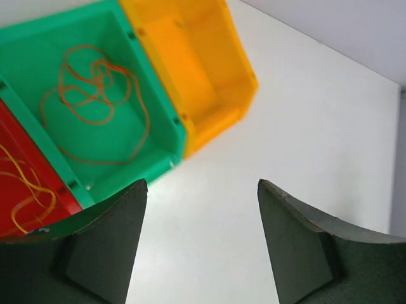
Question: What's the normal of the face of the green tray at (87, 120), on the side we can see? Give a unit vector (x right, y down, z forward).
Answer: x=0.52, y=0.03, z=-0.85

